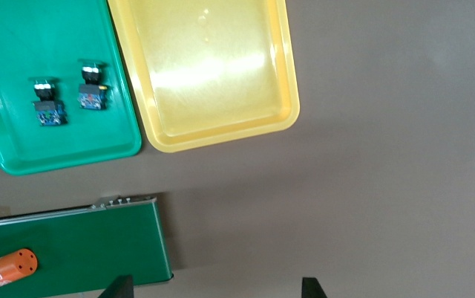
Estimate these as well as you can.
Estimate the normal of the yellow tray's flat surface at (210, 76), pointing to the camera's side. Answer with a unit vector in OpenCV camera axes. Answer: [0.03, 0.17, -0.98]
